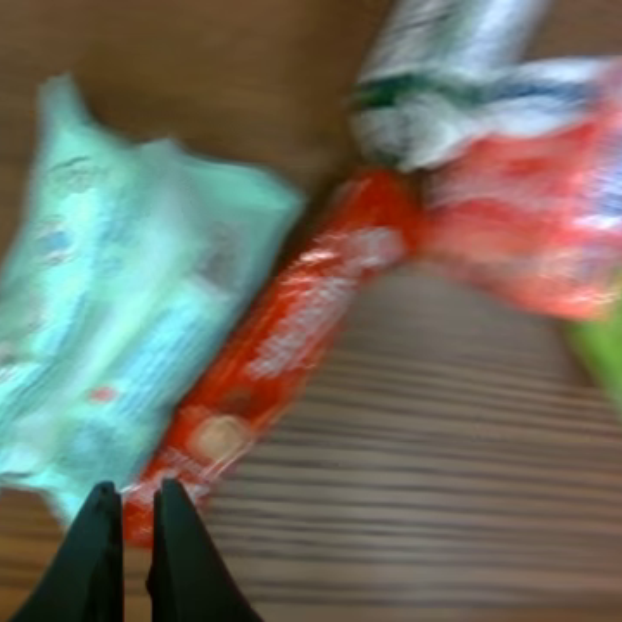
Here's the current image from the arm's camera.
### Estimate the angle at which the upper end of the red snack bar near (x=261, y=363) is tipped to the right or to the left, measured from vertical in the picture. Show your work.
Ends: upper (x=401, y=179); lower (x=126, y=538)
Result: 37° right

